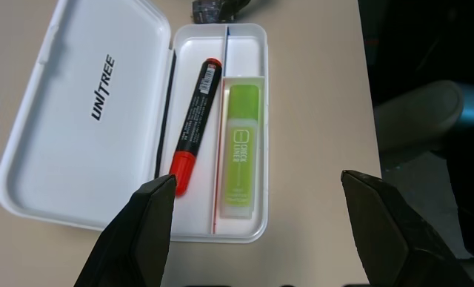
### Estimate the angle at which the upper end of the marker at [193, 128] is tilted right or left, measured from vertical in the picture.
Right by 16 degrees.

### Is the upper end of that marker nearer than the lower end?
Nope.

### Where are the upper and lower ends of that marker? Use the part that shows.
[213, 58] and [174, 194]

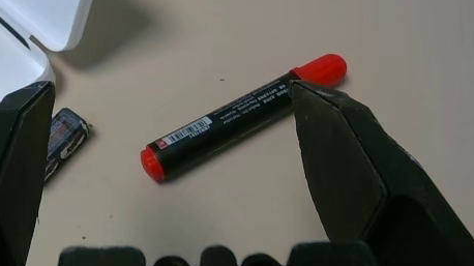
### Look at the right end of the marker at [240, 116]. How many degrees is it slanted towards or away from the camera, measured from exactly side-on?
Away by 24 degrees.

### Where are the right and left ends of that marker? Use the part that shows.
[341, 56] and [145, 171]

